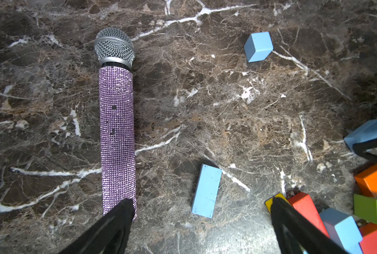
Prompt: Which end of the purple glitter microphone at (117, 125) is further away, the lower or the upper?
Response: upper

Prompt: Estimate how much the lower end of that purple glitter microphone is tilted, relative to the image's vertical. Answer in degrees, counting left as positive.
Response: -2

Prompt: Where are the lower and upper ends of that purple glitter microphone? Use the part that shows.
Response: (120, 222) and (114, 27)

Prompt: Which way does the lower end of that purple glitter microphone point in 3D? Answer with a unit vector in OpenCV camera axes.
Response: [0.10, 0.99, -0.11]

